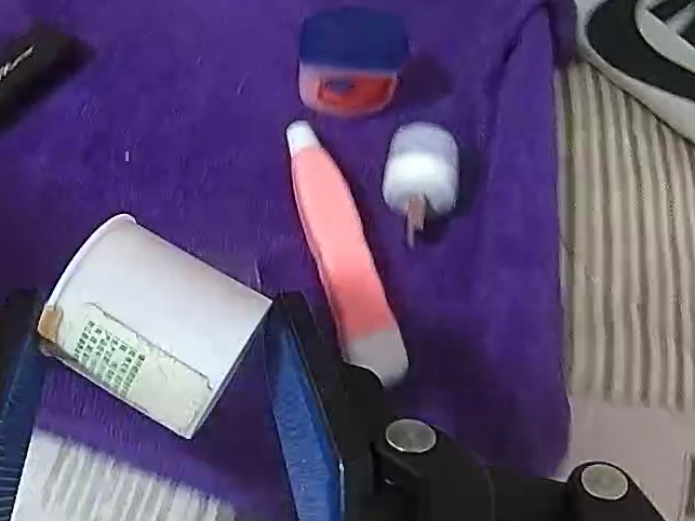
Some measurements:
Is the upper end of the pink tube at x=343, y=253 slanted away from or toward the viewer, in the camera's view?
Away
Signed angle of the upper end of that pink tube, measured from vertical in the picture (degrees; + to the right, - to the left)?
-19
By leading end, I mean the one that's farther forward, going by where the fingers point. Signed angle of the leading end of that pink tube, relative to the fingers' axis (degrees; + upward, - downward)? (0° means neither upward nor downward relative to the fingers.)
36
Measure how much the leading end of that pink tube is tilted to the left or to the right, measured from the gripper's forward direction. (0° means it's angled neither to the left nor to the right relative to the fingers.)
Left by 11°
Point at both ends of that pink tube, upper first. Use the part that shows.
x=296, y=122 and x=385, y=386
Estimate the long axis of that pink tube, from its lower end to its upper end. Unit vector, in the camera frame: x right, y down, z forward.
(-0.30, -0.86, 0.40)
